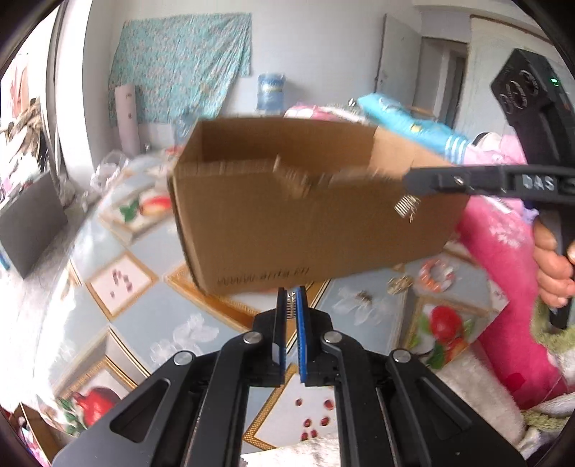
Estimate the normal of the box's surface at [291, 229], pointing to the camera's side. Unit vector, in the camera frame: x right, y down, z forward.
(0.23, 0.62, -0.75)
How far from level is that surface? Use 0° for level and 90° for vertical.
90 degrees
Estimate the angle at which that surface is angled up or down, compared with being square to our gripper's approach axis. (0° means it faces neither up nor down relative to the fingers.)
27 degrees down
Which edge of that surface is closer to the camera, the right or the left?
left
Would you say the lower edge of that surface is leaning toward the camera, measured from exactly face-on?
no
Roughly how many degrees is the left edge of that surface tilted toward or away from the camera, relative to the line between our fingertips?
13 degrees toward
